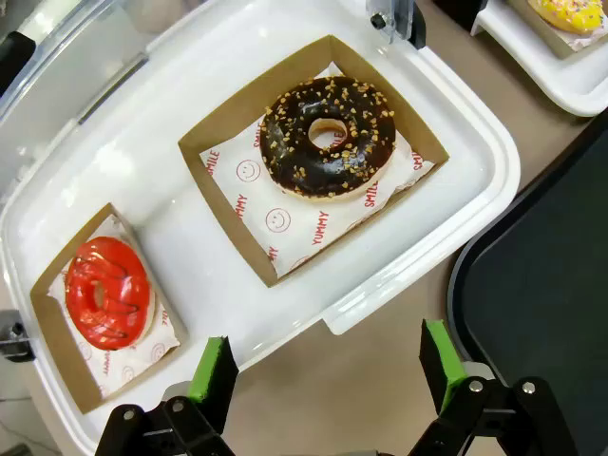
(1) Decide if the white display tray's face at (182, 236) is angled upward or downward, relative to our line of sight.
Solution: upward
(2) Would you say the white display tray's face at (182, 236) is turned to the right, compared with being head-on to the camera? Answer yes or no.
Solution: no
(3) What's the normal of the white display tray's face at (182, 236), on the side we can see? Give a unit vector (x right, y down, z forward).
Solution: [-0.20, -0.15, -0.97]
